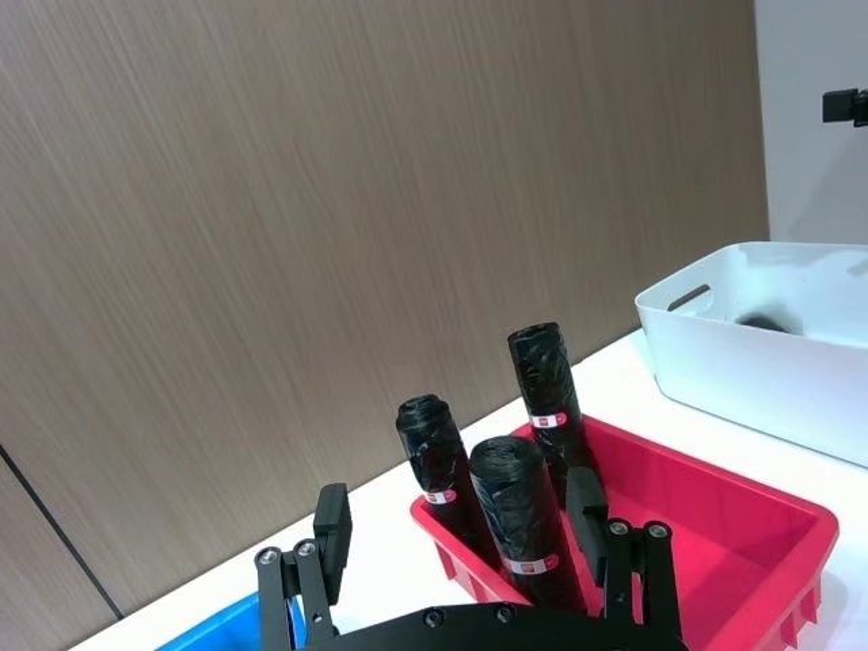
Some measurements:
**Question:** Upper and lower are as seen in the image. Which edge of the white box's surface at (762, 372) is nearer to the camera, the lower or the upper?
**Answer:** Upper.

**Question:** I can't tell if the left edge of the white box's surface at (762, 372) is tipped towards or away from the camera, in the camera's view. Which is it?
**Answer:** Away.

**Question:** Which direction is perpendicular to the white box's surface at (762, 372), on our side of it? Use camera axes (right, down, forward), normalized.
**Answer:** (-0.82, 0.47, -0.32)

